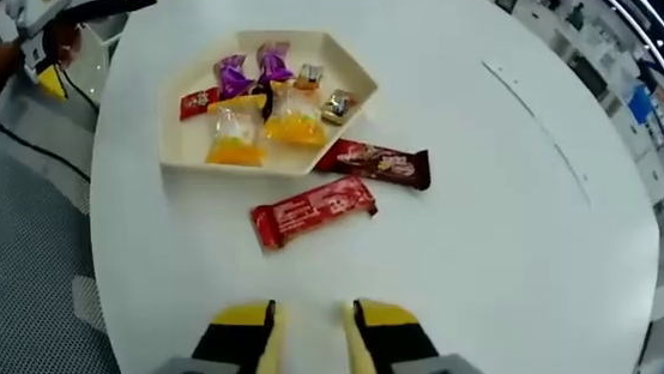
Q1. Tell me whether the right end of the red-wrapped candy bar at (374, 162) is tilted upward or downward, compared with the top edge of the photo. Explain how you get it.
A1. Ends: right (431, 173); left (316, 154)
Result: down

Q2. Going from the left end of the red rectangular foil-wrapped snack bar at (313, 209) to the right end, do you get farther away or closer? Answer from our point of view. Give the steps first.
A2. Ends: right (368, 185); left (257, 233)
Axis, left to right (right, down, forward): [0.89, -0.38, 0.26]
Result: farther away

